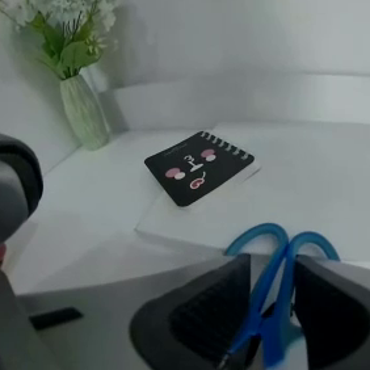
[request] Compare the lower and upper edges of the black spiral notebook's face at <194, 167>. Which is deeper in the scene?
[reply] upper
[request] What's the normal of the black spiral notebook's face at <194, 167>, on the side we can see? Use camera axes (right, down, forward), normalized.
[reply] x=-0.34, y=-0.72, z=-0.61
